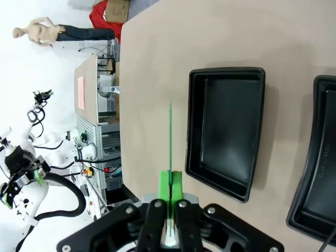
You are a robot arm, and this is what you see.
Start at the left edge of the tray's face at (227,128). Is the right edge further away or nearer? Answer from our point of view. Nearer
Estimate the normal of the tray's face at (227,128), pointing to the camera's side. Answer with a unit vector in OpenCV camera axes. x=-0.80, y=0.09, z=-0.59
